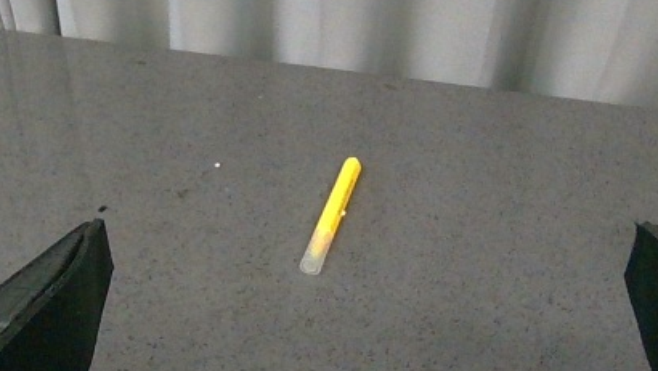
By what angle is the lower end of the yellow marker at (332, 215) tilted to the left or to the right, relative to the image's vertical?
23 degrees to the left

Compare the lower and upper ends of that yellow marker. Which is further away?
the upper end

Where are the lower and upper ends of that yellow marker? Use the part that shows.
(307, 273) and (356, 158)

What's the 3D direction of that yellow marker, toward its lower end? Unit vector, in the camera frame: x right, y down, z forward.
[-0.29, 0.62, -0.73]

